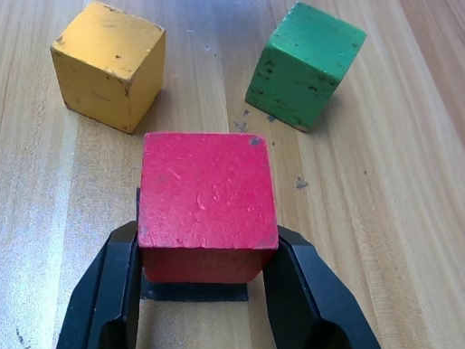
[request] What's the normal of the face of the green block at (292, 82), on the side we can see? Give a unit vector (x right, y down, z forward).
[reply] x=-0.43, y=0.71, z=-0.57
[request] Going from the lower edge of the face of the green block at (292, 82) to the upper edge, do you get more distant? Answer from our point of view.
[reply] no
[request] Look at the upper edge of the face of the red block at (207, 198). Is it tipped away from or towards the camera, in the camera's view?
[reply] away from the camera
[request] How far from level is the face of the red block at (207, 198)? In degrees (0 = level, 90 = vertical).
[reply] 4 deg
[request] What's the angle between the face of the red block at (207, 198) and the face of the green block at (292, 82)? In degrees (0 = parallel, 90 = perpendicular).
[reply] 88 deg
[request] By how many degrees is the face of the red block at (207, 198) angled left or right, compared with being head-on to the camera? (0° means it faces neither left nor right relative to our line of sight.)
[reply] right by 7 deg
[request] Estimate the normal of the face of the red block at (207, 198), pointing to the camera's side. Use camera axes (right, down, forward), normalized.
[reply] x=0.16, y=-0.52, z=-0.84
